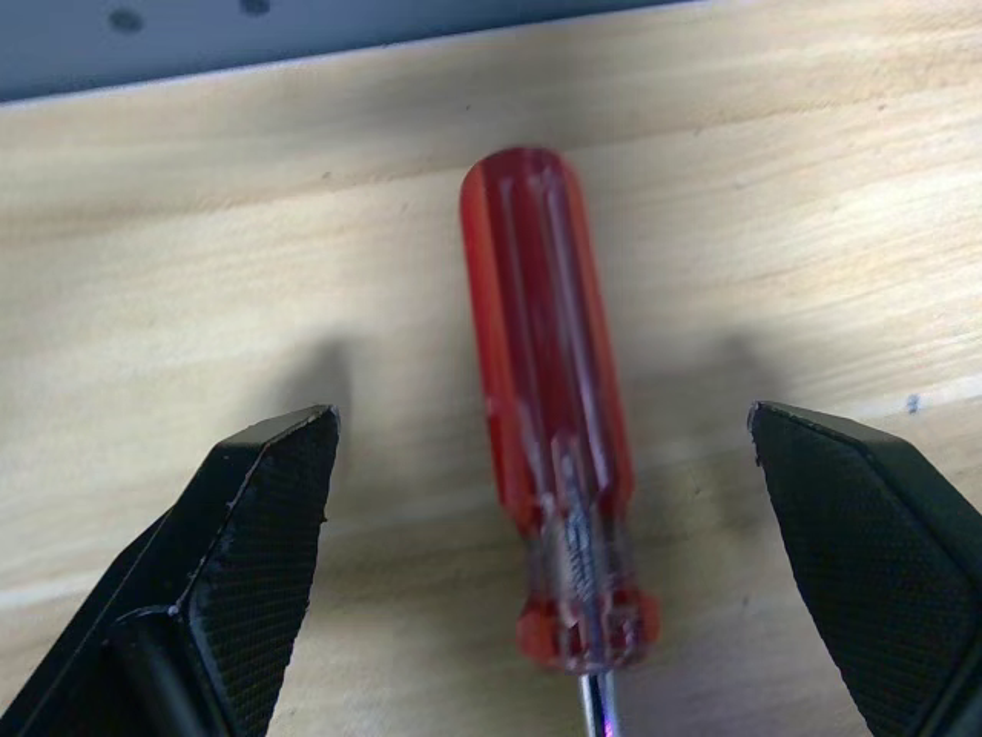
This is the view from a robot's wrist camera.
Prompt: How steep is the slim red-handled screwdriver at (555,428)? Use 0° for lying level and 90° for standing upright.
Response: 1°

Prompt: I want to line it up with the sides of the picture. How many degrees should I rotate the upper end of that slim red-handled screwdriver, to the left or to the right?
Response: turn it to the right by 9°

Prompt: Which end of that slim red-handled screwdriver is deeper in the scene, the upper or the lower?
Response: the upper end

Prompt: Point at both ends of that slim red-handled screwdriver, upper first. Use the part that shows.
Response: (509,149) and (605,736)

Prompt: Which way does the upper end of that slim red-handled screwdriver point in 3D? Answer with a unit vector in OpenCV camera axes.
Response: (-0.14, -0.96, 0.23)

